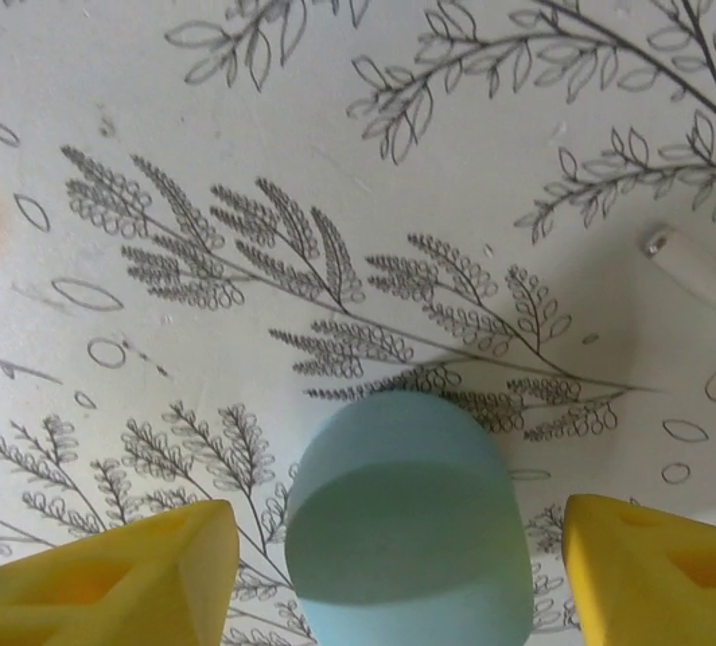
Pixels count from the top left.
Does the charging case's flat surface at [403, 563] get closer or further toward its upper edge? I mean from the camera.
closer
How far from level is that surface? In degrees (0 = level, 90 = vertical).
13 degrees
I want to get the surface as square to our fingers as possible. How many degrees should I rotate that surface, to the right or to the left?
turn it 1 degree right
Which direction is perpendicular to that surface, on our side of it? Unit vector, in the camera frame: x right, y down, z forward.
[-0.09, 0.23, -0.97]
